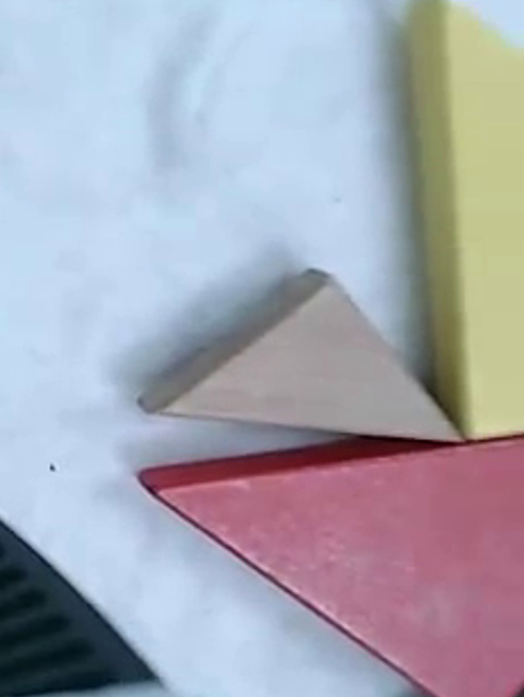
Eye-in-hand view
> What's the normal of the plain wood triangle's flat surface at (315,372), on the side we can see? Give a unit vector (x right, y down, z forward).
(0.35, 0.24, -0.90)
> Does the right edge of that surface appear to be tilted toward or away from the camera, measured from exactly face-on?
away
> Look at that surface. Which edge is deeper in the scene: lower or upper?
lower
